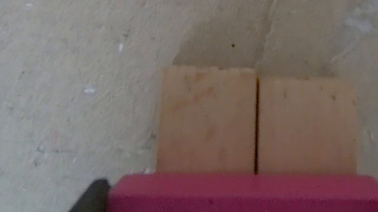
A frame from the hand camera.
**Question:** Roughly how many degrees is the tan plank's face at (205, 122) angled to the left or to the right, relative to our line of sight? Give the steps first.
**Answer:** Normal (right, down, forward): (-0.09, 0.13, -0.99)
Result: Left by 3 degrees

